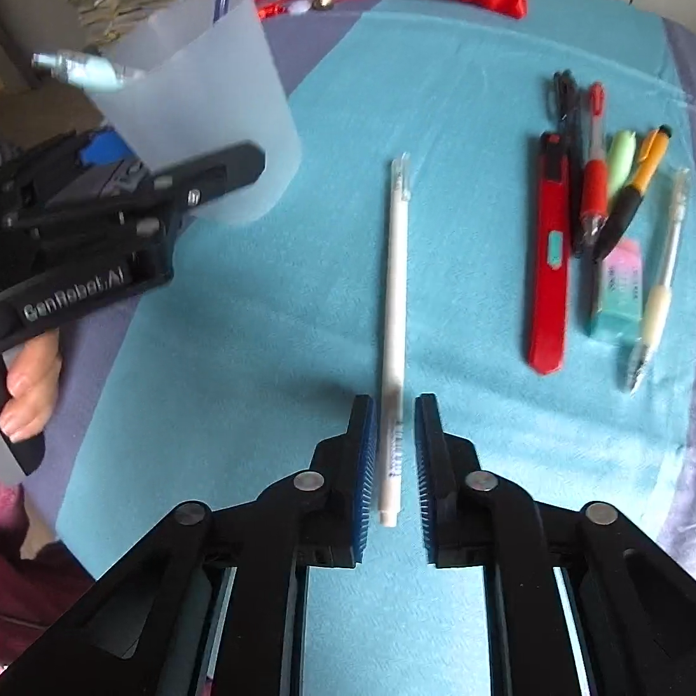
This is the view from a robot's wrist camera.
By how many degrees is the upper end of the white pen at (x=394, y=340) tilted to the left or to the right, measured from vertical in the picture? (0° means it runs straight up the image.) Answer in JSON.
{"direction": "right", "degrees": 2}
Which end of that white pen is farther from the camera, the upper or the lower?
Upper.
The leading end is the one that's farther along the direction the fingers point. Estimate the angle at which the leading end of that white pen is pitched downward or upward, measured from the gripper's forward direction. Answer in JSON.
{"direction": "up", "degrees": 51}
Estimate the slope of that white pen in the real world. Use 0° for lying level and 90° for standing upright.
2°.
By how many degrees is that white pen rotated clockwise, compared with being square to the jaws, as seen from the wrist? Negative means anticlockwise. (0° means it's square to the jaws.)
3
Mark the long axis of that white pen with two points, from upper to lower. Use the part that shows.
(x=402, y=153) and (x=386, y=526)
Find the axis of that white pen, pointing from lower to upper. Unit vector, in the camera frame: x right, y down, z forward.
[0.08, -0.95, 0.29]
